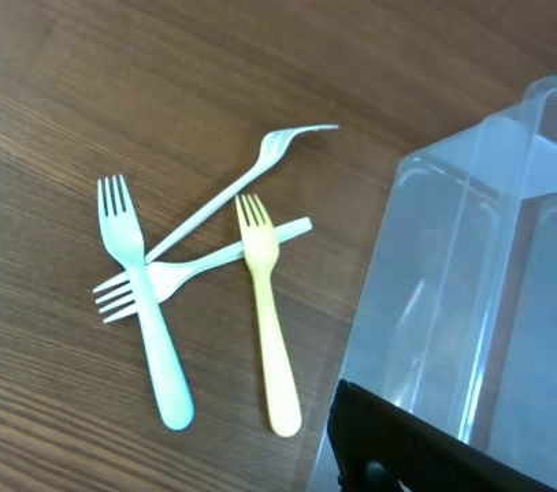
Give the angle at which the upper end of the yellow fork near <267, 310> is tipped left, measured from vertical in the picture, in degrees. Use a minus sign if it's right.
8

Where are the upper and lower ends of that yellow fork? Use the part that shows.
<250, 194> and <285, 436>

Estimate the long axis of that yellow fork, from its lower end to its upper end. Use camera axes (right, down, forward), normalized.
[-0.14, -0.99, 0.04]

